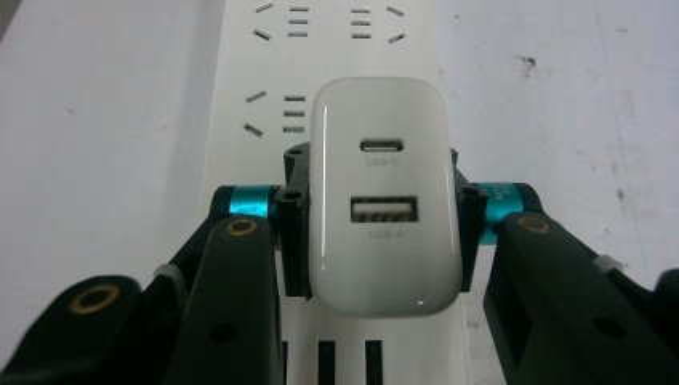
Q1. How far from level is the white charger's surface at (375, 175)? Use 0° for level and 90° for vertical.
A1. 6°

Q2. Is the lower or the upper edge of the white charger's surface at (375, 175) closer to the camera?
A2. Lower

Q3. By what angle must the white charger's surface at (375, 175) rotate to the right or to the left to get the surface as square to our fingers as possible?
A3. Turn it 5° right

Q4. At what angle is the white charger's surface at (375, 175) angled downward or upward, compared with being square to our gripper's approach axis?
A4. 39° up

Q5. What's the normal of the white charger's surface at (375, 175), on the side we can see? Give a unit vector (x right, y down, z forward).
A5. x=-0.06, y=-0.36, z=-0.93

